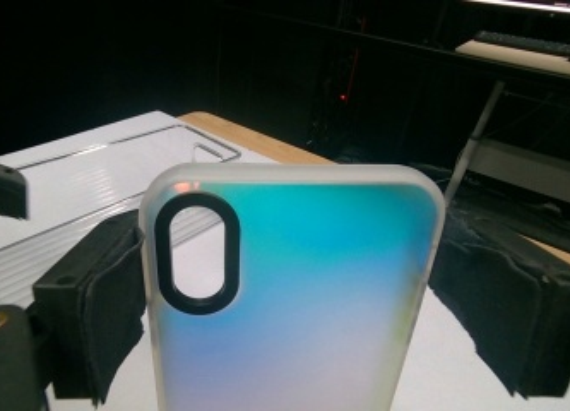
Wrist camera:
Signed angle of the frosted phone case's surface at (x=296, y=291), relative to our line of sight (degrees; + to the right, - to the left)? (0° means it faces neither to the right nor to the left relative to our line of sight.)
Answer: 10
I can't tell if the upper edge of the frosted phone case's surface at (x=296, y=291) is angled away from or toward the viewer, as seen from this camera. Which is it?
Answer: Toward the viewer.
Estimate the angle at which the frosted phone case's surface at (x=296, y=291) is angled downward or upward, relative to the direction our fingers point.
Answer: 4° downward.
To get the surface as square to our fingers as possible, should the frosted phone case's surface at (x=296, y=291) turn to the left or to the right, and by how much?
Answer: Turn it 3° to the left.
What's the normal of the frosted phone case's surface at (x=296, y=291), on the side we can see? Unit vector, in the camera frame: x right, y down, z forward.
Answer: (0.13, 0.37, -0.92)
